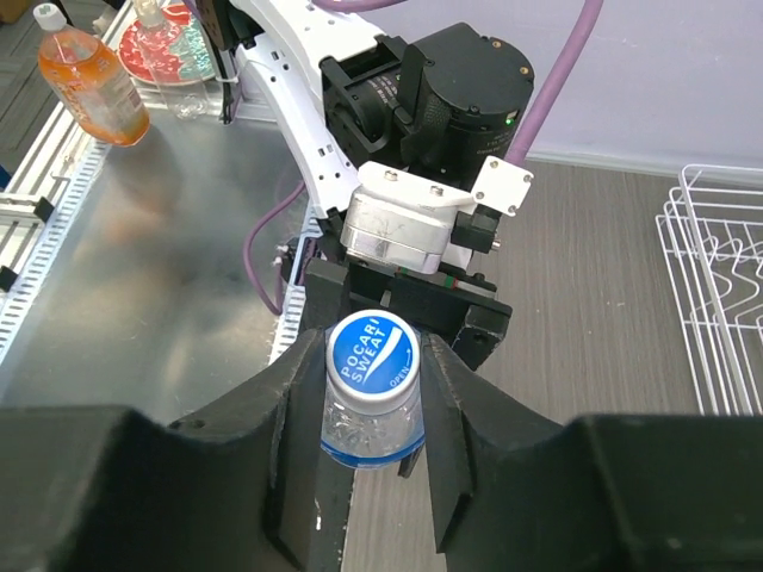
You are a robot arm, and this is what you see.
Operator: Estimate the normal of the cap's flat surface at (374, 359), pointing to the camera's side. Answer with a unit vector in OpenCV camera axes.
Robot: (0.02, -0.37, -0.93)
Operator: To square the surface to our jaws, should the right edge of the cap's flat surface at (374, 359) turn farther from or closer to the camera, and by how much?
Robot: Turn it closer to the camera by 1 deg.
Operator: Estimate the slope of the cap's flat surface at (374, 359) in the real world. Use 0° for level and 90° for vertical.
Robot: 5 deg.
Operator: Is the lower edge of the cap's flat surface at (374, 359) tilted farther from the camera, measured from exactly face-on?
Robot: No.
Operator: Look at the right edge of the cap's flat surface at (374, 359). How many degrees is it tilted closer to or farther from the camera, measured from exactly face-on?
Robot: 0 deg.
